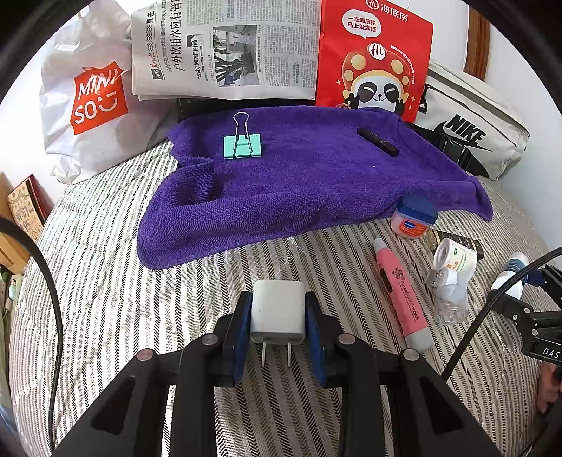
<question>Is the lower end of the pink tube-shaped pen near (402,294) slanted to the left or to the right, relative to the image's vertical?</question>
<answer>right</answer>
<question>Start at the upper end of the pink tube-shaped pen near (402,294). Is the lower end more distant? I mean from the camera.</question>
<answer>no</answer>
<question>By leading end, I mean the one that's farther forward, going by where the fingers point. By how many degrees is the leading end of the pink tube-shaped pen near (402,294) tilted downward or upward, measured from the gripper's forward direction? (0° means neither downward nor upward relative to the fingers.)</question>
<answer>36° up</answer>
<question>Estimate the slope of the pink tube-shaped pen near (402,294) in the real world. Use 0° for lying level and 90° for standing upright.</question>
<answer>1°</answer>
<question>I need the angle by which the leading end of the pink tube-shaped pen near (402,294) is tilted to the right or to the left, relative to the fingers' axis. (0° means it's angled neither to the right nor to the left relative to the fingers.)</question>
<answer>8° left</answer>
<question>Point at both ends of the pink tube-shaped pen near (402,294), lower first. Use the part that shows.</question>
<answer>(422,352) and (377,238)</answer>
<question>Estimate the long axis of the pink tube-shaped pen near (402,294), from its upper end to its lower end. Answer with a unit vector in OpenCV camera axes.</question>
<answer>(0.13, 0.72, -0.68)</answer>
